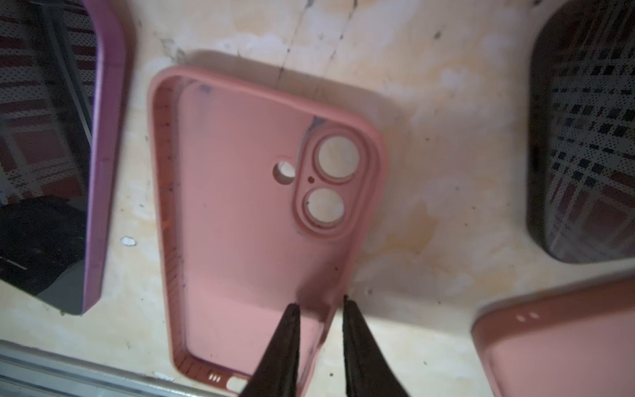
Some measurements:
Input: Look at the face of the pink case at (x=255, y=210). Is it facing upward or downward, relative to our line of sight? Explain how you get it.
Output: Normal (right, down, forward): (-0.15, 0.40, -0.91)
Result: Down.
